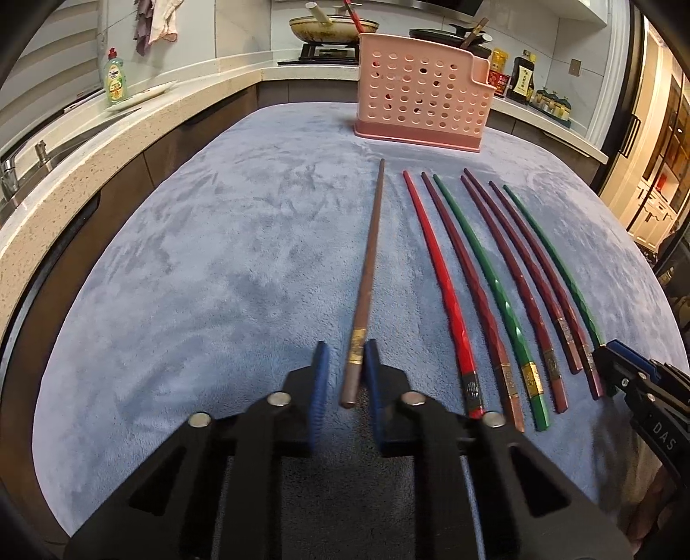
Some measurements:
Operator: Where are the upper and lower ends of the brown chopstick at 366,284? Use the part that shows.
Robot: 383,159 and 346,408
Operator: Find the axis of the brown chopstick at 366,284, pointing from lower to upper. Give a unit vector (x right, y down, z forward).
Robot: x=0.16, y=-0.75, z=0.64
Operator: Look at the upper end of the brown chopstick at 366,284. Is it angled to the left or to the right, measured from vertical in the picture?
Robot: Right
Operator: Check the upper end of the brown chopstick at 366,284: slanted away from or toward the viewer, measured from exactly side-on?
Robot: Away
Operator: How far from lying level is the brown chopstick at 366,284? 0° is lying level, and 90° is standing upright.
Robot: 0°
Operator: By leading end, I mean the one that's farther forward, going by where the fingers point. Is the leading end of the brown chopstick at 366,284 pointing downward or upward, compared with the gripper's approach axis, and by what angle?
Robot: Up by 35°
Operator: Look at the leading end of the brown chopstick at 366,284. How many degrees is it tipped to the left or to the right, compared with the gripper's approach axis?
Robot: Right by 11°
